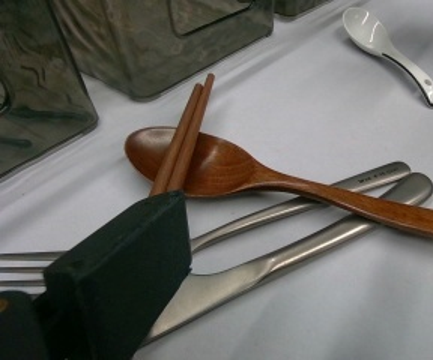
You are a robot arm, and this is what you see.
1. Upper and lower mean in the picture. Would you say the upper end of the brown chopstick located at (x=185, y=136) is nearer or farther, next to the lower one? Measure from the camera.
Farther
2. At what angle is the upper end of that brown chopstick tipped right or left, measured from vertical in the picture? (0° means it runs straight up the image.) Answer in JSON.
{"direction": "right", "degrees": 19}
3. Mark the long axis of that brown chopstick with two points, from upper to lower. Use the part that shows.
(x=208, y=72) and (x=163, y=199)
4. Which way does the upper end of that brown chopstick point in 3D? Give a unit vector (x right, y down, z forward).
x=0.17, y=-0.77, z=0.62
